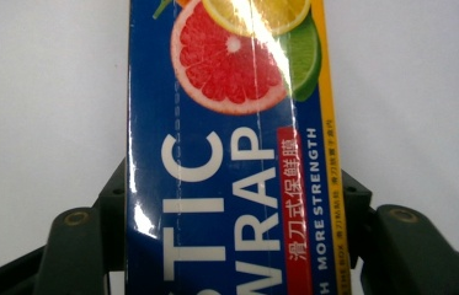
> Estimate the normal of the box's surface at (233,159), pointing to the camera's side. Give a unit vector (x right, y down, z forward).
x=0.09, y=-0.14, z=-0.99
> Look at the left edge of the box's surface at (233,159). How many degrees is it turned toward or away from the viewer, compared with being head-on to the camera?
6° toward the viewer
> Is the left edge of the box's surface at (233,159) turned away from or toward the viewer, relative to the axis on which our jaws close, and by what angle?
2° away from the viewer
